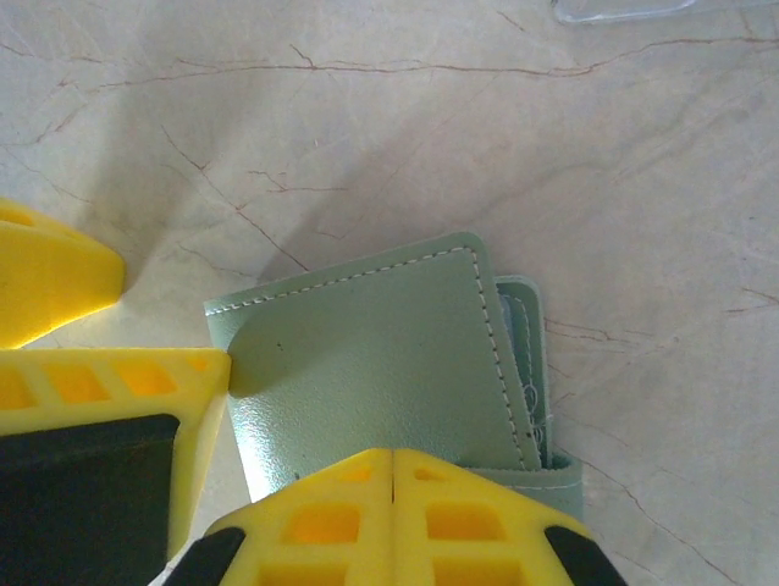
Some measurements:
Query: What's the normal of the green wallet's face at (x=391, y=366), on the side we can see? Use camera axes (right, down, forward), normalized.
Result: x=-0.25, y=0.11, z=-0.96
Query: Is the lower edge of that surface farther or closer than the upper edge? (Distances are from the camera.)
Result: farther
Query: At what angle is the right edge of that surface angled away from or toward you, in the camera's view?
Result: toward me by 15 deg
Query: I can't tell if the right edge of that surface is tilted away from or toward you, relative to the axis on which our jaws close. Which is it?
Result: toward me
